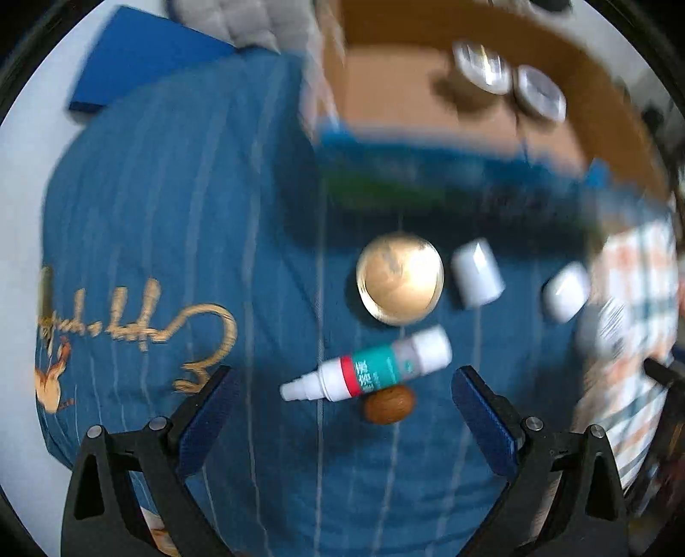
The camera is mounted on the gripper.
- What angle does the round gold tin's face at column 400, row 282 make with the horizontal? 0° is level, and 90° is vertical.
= 4°
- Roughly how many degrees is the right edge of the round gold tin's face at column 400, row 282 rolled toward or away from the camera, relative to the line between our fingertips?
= toward by 4°
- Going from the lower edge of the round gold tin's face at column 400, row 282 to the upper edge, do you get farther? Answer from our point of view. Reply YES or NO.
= YES
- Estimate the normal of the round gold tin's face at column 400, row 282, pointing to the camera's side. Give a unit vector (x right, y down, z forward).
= [-0.08, -0.17, -0.98]
